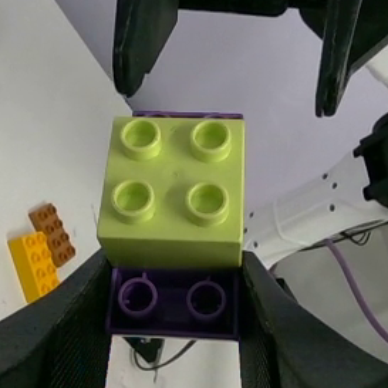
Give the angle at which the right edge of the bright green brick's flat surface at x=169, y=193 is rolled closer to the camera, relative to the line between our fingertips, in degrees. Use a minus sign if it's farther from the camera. 1
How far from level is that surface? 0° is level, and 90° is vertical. 63°.
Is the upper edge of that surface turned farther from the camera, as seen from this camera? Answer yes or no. Yes.
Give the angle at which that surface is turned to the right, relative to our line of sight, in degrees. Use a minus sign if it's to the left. -4
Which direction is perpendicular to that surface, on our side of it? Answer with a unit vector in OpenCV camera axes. x=-0.03, y=-0.52, z=-0.85
